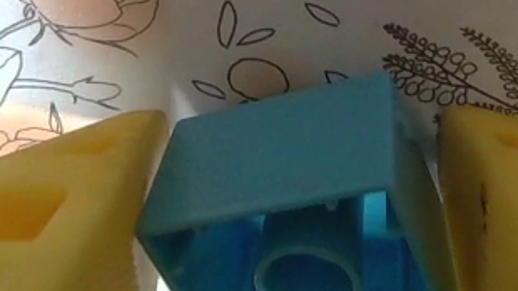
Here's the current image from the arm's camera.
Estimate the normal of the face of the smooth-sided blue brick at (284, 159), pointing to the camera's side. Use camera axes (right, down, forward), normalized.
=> x=-0.32, y=-0.67, z=-0.67
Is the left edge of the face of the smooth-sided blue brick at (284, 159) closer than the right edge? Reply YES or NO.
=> NO
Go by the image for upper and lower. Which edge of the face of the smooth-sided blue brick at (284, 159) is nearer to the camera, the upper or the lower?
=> the lower edge
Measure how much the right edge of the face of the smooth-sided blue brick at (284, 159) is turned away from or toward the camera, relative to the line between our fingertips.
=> 16 degrees toward the camera
